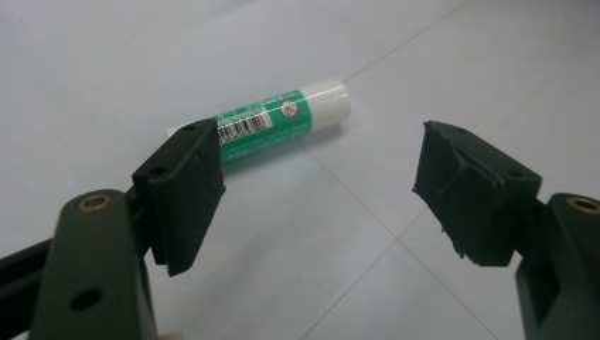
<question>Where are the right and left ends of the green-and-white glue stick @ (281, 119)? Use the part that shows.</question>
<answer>(348, 95) and (214, 142)</answer>
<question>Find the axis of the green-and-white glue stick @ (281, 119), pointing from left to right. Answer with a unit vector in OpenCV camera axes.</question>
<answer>x=0.88, y=-0.37, z=0.30</answer>
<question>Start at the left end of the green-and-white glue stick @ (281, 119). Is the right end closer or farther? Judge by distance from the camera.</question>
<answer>Farther</answer>
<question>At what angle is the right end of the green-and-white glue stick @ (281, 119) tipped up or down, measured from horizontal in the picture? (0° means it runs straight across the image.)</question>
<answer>20° up</answer>
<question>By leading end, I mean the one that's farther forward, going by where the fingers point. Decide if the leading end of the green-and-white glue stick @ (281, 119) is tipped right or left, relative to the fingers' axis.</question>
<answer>Right</answer>
